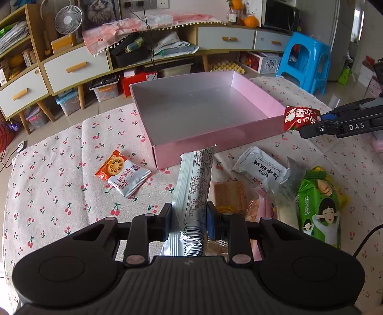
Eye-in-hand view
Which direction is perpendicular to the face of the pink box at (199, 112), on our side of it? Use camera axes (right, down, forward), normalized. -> x=0.04, y=-0.65, z=-0.76
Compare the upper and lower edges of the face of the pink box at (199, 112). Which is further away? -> Upper.
